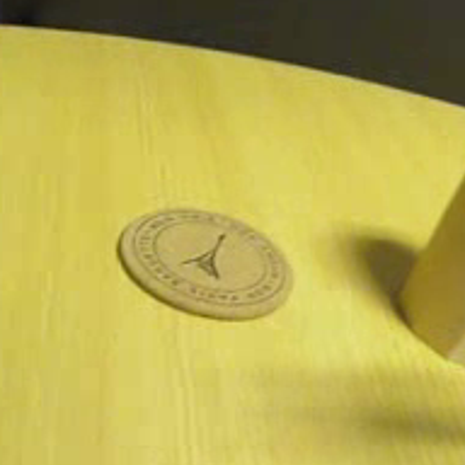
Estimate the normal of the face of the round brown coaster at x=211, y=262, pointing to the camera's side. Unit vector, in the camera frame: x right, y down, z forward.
[0.26, -0.80, -0.55]
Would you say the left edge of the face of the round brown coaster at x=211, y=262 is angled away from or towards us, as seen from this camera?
Towards us
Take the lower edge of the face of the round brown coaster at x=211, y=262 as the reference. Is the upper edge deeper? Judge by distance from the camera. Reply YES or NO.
YES
